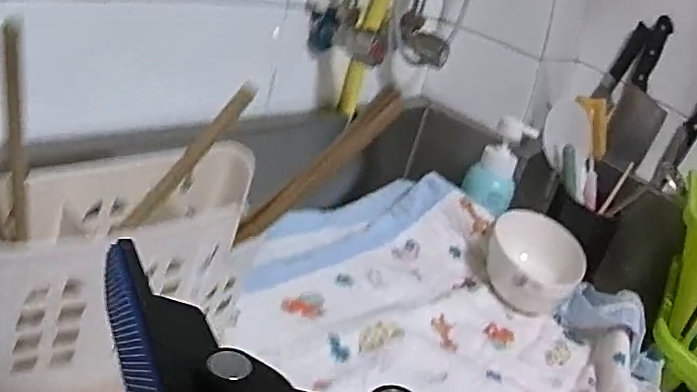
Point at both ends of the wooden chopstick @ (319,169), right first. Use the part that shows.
(401,95) and (233,239)
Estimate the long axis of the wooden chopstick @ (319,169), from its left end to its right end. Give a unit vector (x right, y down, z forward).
x=0.78, y=-0.62, z=-0.08
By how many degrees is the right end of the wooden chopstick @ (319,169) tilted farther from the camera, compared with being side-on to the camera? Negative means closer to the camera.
-5
